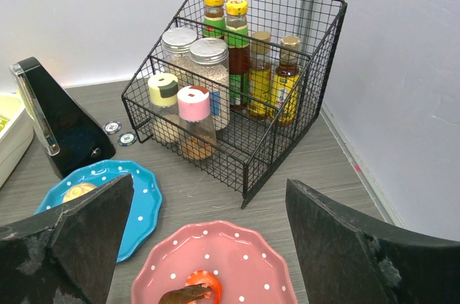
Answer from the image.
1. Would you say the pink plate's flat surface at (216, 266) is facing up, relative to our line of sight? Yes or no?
Yes
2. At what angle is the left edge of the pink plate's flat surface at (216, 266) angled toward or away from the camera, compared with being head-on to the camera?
Away from the camera by 4°
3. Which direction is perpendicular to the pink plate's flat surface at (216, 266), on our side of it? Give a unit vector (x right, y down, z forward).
(-0.02, -0.66, -0.75)
